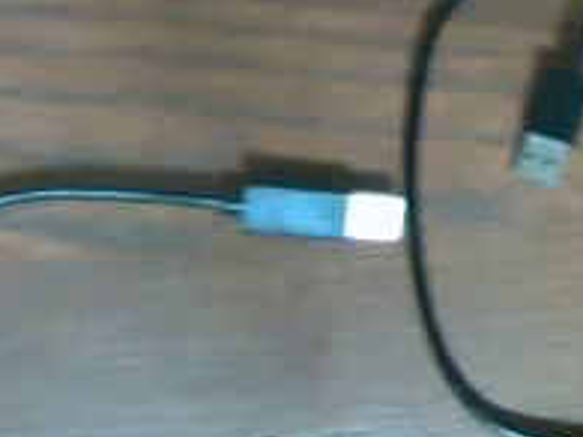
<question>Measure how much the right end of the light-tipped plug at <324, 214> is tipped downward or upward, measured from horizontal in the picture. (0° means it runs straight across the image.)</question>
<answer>4 degrees down</answer>
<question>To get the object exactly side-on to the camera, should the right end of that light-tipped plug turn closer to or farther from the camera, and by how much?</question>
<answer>turn it 5 degrees closer to the camera</answer>
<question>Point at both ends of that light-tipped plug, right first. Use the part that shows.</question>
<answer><404, 219> and <240, 208></answer>
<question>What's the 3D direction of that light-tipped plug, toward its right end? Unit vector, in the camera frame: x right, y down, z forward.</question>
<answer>[1.00, 0.08, 0.06]</answer>
